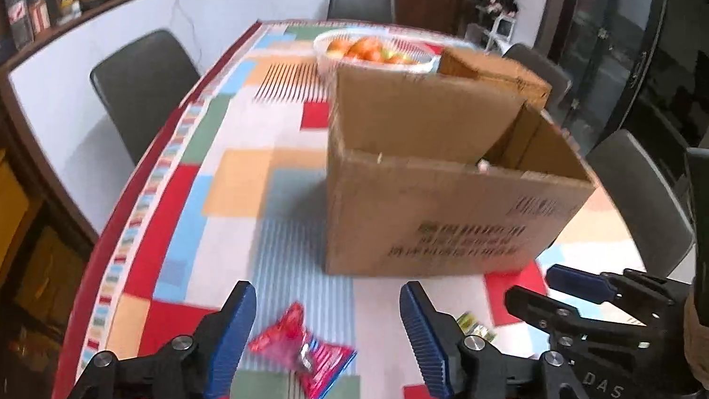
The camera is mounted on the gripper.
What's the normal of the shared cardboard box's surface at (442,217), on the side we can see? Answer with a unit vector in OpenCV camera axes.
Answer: (0.03, 0.75, -0.66)
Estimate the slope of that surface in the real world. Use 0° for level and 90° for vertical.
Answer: 89°
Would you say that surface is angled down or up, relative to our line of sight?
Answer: down
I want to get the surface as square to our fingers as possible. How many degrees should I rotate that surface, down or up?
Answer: turn it up by 36°
